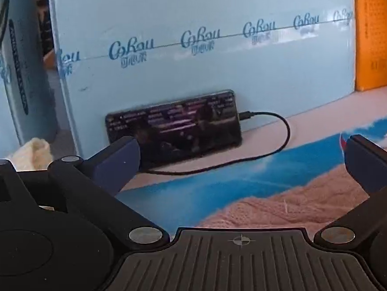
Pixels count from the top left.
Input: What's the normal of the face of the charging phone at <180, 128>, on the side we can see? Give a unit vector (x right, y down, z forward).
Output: x=0.28, y=0.19, z=-0.94
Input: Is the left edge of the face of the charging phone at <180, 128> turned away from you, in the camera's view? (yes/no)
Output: no
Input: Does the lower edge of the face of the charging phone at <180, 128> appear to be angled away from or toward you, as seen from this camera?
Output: away from me
